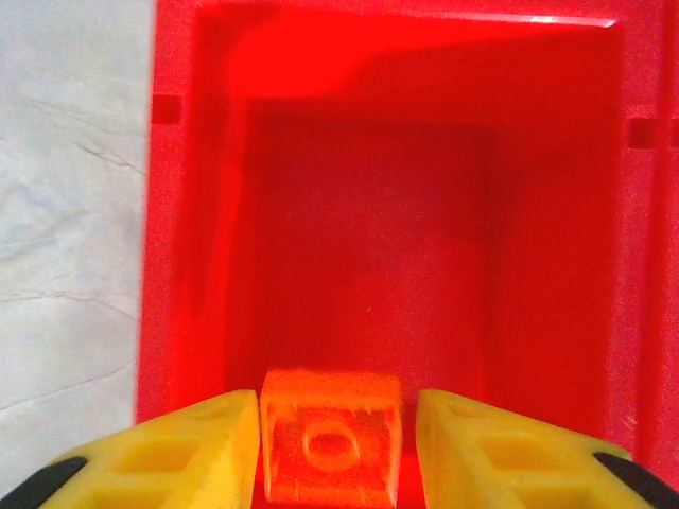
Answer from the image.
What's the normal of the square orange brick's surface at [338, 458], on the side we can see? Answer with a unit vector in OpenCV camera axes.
(0.03, 0.06, -1.00)

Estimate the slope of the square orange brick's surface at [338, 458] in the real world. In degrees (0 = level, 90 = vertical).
4°.

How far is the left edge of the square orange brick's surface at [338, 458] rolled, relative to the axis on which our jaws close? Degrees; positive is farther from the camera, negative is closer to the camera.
-1

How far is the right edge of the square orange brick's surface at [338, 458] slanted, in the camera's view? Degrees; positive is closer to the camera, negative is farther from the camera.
-2

